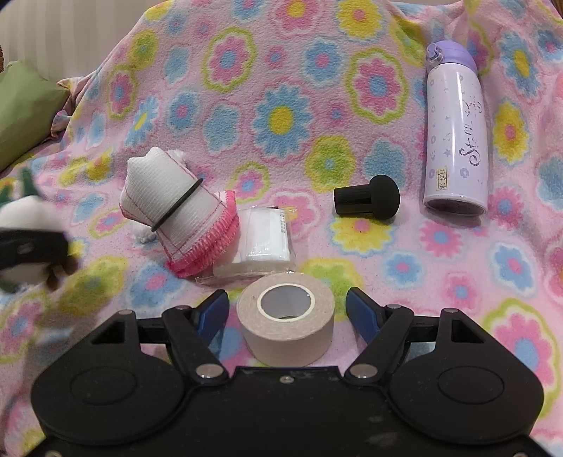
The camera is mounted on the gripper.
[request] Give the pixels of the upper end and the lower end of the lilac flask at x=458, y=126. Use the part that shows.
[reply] x=445, y=40 and x=457, y=214
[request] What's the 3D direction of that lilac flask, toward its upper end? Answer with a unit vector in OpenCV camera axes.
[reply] x=0.19, y=-0.98, z=0.08
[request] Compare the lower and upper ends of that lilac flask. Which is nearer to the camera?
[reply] the lower end
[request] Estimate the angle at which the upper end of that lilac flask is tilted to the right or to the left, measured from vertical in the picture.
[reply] to the left by 4 degrees
